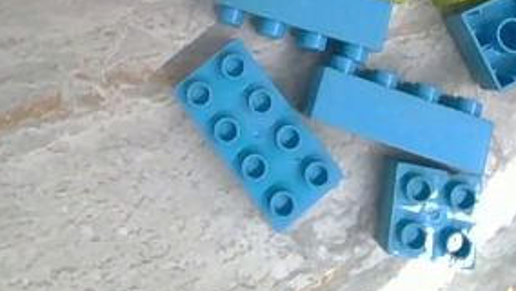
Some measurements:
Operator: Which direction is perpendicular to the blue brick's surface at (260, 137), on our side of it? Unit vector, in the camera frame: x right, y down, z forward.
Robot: (0.05, 0.10, -0.99)
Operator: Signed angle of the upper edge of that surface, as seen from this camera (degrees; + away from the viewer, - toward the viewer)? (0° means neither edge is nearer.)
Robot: -5
